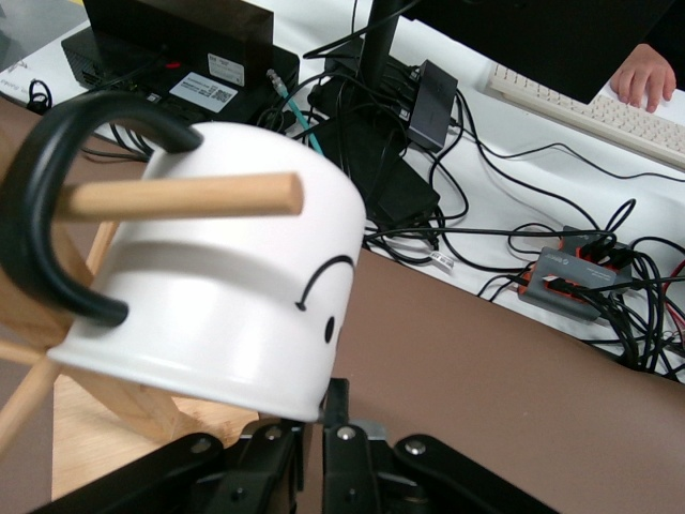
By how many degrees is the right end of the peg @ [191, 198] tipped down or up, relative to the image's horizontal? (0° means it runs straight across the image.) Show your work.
Ends: right [304, 191]; left [55, 206]
Result: 3° up
